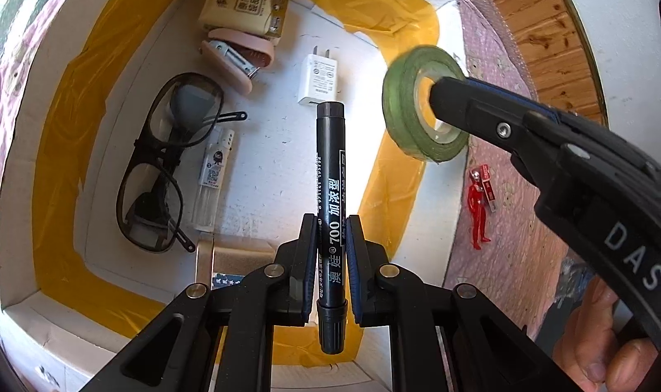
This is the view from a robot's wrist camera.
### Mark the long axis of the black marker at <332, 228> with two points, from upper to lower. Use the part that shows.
<330, 101> and <333, 354>

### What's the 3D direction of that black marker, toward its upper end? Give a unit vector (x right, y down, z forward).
x=-0.01, y=-1.00, z=-0.02

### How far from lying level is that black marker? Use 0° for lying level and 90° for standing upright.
1°

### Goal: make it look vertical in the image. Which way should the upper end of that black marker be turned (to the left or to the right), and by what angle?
turn it to the right by 1°

